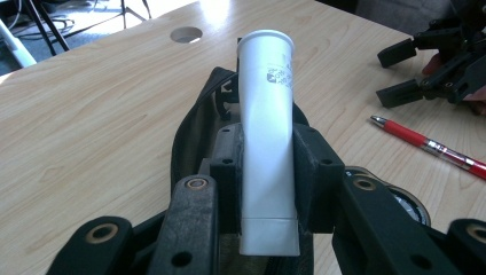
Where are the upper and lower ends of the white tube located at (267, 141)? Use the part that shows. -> (263, 30) and (271, 255)
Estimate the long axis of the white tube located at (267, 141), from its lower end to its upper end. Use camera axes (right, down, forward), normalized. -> [0.00, -0.94, 0.34]
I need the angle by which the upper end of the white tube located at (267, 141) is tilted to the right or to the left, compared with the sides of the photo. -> 2° to the left.
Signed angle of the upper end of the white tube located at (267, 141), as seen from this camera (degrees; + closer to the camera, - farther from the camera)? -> -22
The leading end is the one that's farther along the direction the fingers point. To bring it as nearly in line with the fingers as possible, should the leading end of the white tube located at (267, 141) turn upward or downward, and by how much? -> Turn it 53° downward.
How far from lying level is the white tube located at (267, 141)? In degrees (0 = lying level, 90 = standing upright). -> 20°.
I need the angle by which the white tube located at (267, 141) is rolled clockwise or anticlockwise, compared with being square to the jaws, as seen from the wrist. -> 0°.
